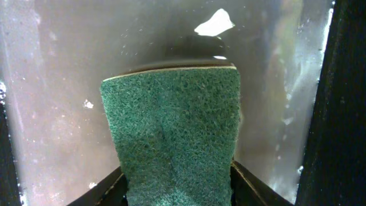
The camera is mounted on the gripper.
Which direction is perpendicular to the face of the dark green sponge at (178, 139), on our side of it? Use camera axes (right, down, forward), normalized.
x=-0.01, y=0.24, z=-0.97

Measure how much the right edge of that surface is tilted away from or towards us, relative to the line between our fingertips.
towards by 1 deg

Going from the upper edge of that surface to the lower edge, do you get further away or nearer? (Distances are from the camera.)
further away

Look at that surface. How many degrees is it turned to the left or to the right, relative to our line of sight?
left by 2 deg

